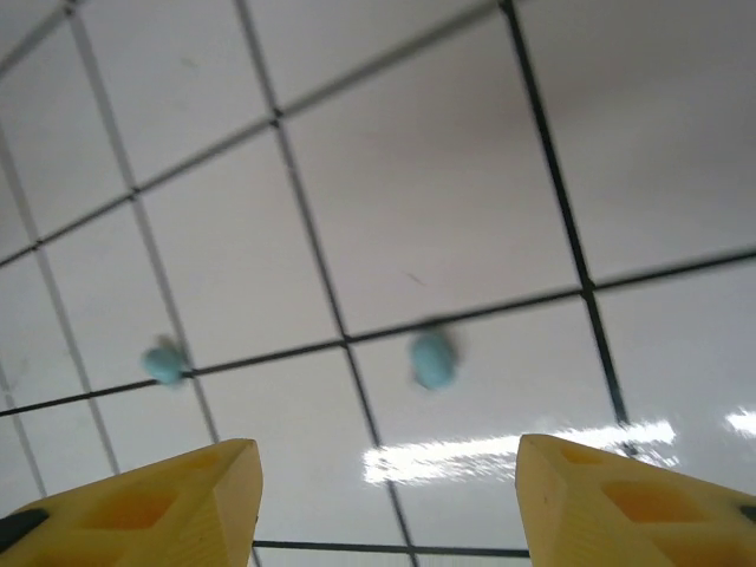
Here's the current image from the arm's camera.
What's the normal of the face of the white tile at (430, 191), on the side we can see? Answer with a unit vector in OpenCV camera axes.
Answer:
x=-0.43, y=0.18, z=-0.89
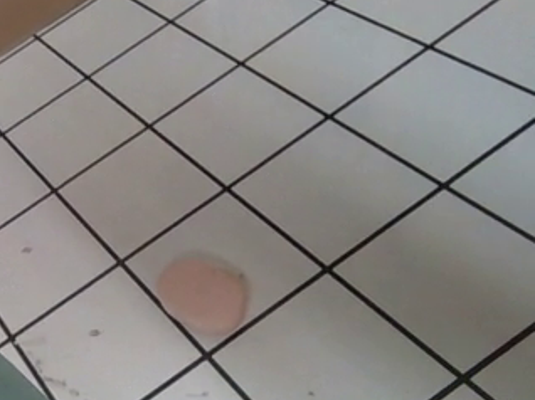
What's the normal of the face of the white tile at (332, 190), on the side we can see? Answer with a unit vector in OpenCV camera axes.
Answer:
x=-0.05, y=-0.62, z=-0.78
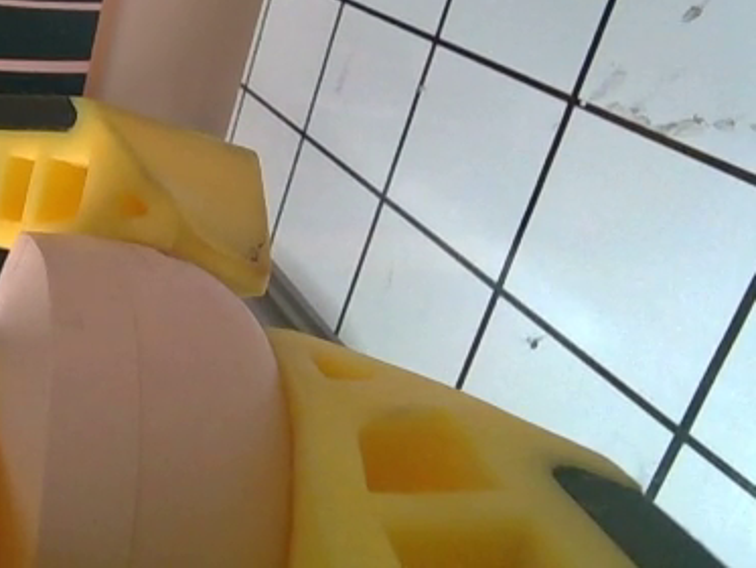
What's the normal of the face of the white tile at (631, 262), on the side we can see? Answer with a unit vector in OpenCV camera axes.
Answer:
x=-0.79, y=-0.01, z=-0.61
